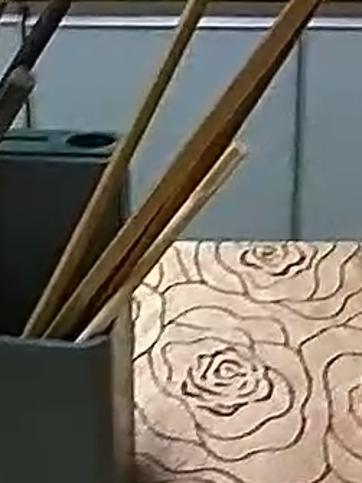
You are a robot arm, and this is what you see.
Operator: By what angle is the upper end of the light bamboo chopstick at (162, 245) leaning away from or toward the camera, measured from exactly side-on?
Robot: toward the camera by 27°
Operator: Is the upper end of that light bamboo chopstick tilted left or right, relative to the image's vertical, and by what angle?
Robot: right by 39°
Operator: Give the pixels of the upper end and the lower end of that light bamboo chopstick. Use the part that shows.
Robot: (242, 144) and (79, 345)
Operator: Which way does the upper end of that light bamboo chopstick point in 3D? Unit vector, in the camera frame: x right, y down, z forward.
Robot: (0.57, -0.70, -0.43)
